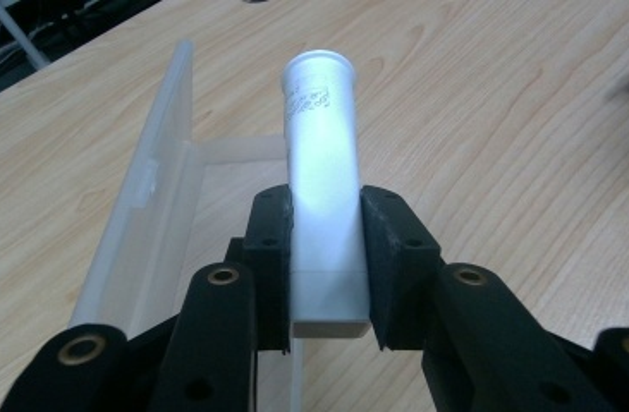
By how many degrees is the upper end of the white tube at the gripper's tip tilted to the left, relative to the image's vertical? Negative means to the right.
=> 4
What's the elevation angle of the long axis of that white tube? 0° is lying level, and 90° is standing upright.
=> 7°.
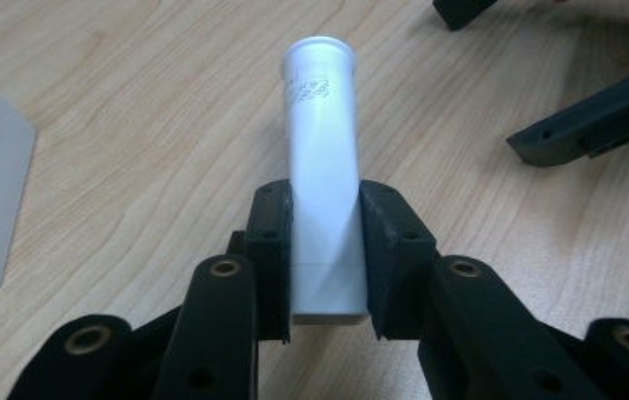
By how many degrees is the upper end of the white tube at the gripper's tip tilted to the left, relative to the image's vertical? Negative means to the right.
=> 3
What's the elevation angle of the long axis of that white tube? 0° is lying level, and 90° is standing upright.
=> 16°.
